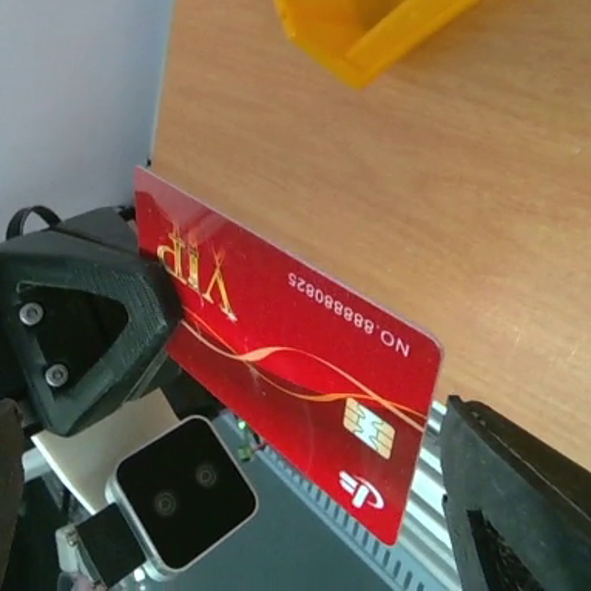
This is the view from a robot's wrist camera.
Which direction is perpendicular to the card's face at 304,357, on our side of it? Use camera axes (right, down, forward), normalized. x=-0.71, y=0.35, z=-0.61
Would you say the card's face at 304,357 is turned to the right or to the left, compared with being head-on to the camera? Left
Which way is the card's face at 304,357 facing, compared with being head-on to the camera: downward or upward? Down
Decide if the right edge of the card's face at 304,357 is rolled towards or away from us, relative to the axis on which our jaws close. Towards
